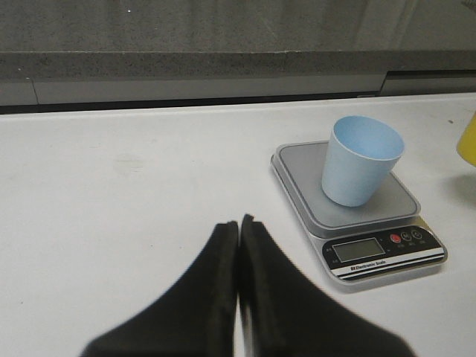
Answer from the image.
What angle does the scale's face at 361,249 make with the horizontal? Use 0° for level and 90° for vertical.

7°

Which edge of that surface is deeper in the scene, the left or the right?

right

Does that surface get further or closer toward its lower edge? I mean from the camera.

closer

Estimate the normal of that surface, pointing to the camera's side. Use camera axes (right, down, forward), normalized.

x=0.15, y=-0.64, z=-0.75

